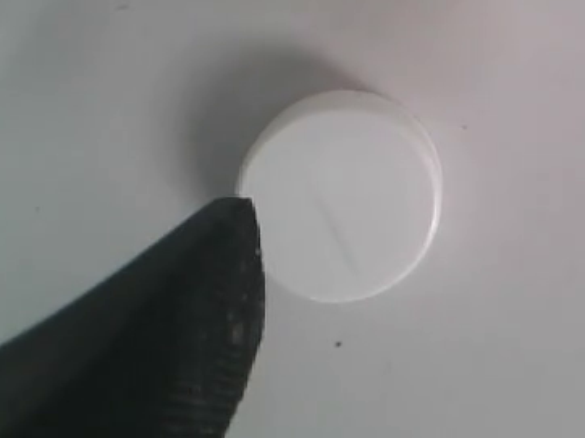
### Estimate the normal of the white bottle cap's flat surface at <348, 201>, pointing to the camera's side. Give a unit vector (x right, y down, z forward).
[-0.13, 0.27, -0.95]

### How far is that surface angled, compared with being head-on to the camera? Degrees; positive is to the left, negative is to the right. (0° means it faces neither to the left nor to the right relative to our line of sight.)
4

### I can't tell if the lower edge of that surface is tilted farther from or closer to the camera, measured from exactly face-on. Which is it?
farther

